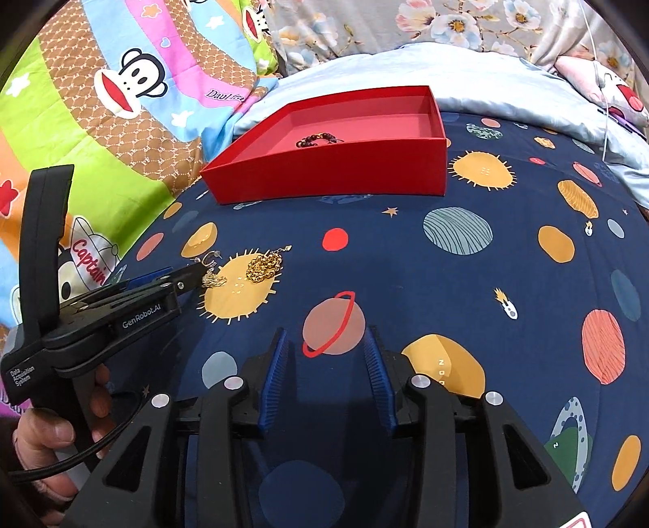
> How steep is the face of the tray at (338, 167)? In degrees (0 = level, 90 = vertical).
89°
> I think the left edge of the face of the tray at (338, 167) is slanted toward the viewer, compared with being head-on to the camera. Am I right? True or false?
False
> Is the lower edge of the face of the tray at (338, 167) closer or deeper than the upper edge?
Deeper
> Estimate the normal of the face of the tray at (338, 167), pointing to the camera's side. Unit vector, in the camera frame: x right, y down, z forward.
[-0.29, 0.77, -0.56]
